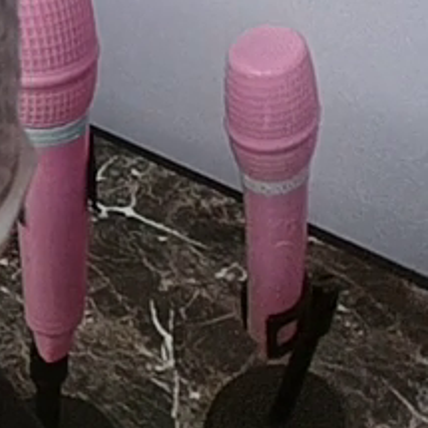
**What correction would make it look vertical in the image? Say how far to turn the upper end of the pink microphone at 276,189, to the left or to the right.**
turn it 1° to the right

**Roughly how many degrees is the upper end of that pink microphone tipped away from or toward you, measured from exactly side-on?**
50° toward me

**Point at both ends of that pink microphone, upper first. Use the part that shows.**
265,26 and 270,355

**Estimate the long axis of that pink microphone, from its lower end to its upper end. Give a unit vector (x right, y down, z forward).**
x=-0.08, y=-0.66, z=-0.75

